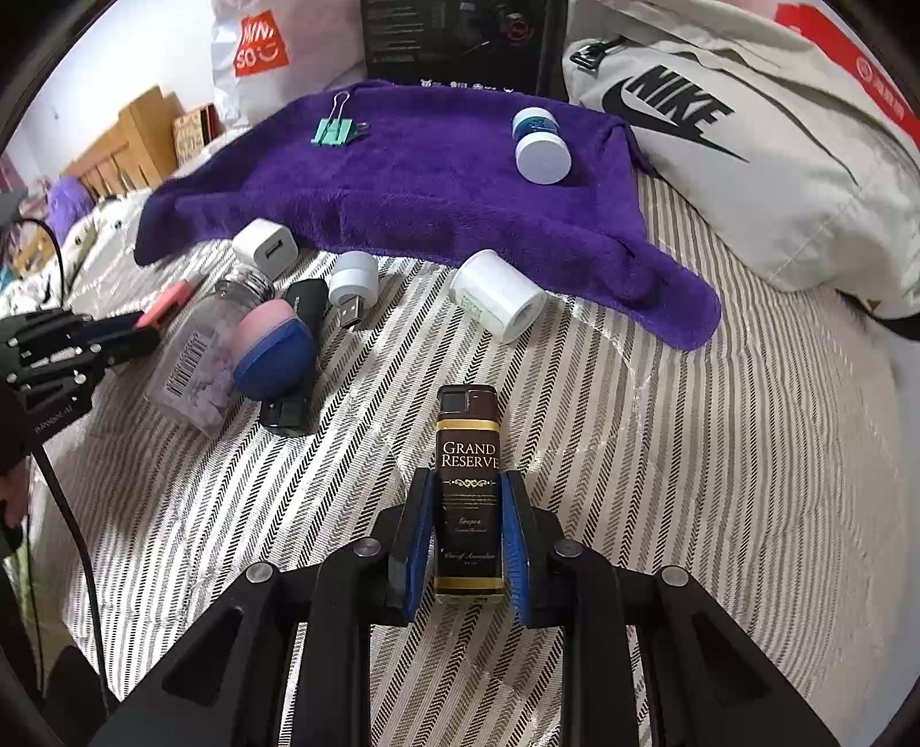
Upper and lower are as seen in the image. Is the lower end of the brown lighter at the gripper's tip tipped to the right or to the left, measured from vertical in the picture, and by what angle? Left by 1 degree
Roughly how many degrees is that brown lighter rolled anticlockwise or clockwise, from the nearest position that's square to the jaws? Clockwise by 1 degree
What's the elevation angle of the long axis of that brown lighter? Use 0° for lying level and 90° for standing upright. 1 degree
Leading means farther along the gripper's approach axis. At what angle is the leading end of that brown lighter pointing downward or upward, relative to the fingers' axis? Up by 50 degrees
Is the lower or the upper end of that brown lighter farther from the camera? Upper
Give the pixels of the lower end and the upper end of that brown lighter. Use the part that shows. (466,597) and (469,384)
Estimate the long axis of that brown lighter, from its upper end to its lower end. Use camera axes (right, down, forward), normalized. x=-0.02, y=0.88, z=-0.47
